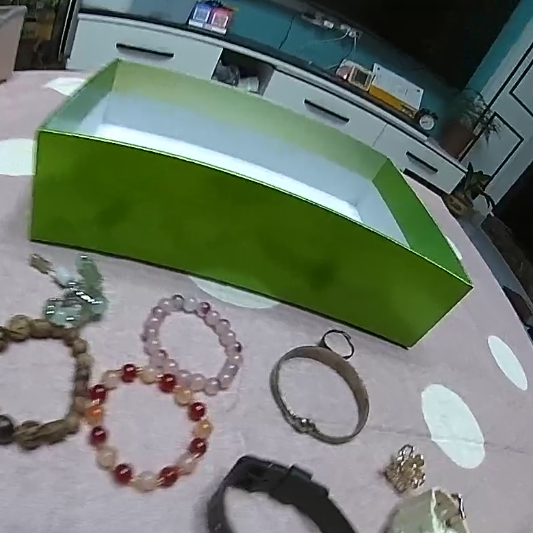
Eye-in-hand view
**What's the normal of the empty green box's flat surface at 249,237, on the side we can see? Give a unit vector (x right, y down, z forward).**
x=0.06, y=0.63, z=-0.77

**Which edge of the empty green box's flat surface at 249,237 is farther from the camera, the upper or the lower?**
The lower edge

